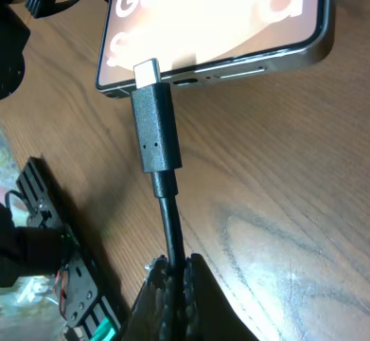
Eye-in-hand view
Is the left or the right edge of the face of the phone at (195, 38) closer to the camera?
Right
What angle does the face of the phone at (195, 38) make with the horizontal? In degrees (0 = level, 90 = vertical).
2 deg
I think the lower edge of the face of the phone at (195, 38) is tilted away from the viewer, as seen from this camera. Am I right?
No
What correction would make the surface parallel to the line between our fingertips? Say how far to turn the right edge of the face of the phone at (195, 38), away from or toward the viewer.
Turn it away from the viewer by 36 deg
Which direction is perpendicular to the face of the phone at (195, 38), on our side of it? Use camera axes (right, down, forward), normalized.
[-0.55, -0.19, -0.81]
